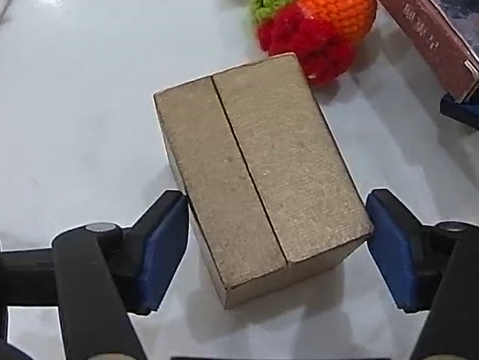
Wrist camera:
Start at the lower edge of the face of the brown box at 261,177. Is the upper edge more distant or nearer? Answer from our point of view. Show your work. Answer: Normal (right, down, forward): x=-0.01, y=-0.29, z=-0.96
Result: More distant
